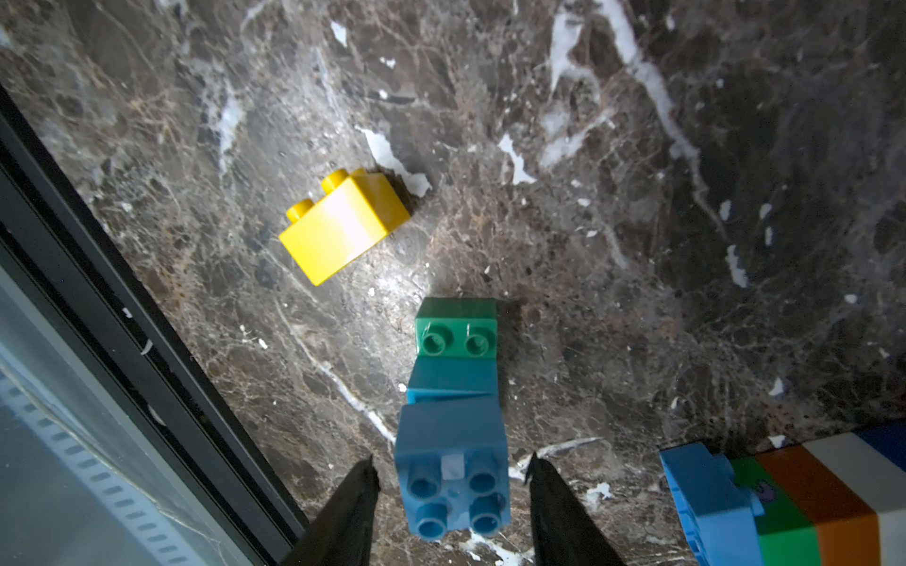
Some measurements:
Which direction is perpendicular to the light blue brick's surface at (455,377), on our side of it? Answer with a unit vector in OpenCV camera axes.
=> x=-0.02, y=-0.89, z=-0.45
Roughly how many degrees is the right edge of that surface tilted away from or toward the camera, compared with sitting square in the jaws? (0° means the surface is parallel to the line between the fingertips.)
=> 2° toward.
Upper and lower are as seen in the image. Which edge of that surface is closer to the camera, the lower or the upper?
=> Lower.
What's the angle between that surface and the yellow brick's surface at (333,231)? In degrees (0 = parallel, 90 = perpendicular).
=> 83°.
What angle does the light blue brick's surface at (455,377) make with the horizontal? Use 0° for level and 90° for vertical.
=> 83°.
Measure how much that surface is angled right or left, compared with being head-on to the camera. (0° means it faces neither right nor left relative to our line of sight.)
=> 1° left.
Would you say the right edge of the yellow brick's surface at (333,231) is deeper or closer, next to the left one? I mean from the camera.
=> Closer.
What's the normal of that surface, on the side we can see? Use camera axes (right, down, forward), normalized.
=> x=-0.10, y=0.34, z=-0.94
